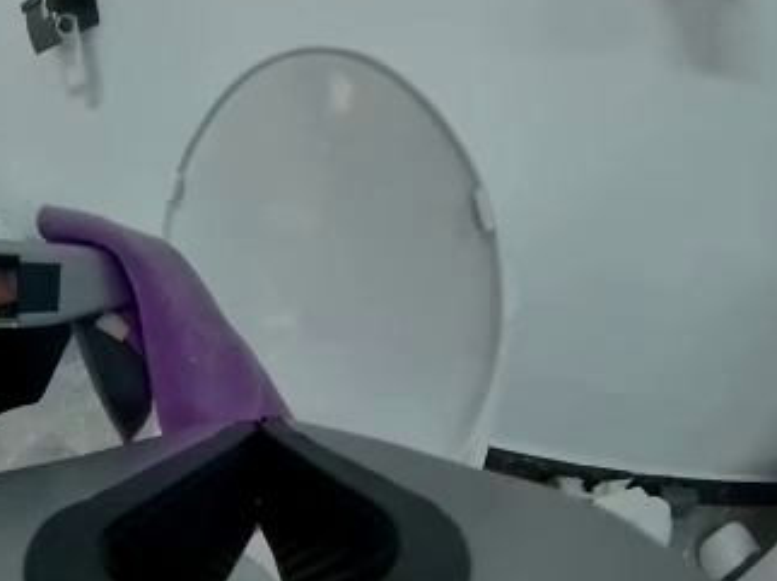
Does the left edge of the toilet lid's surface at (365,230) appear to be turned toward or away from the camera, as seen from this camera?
Away from the camera.
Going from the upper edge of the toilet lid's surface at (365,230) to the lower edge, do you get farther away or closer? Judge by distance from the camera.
Farther away.
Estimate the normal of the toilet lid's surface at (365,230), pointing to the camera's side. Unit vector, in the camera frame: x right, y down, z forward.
x=-0.26, y=0.42, z=-0.87
